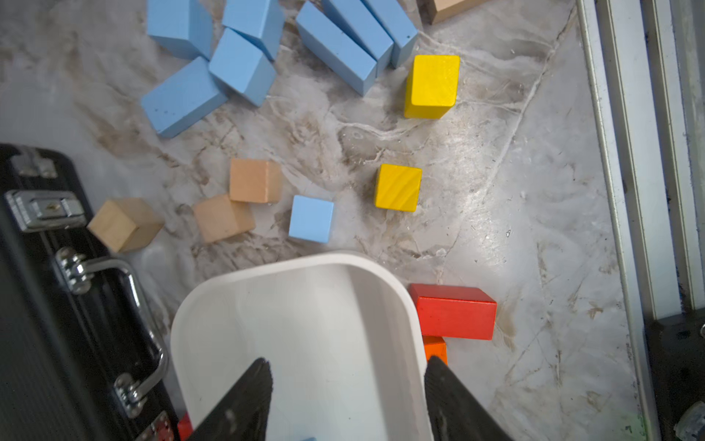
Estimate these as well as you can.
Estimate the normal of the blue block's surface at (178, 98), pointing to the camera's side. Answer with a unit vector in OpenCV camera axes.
x=-0.05, y=0.07, z=-1.00
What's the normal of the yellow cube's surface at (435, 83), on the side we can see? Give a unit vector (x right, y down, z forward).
x=-0.05, y=0.11, z=-0.99
